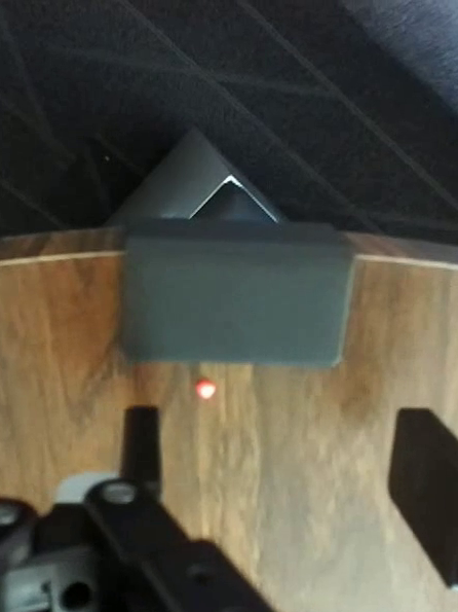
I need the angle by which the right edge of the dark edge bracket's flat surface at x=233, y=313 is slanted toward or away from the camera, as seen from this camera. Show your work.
Normal (right, down, forward): x=0.11, y=0.31, z=-0.94
Result: 7° away from the camera
